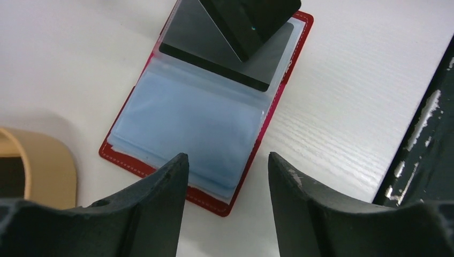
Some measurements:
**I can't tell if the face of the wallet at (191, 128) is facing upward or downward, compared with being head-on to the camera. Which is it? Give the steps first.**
Normal (right, down, forward): x=-0.09, y=-0.17, z=-0.98
Result: up

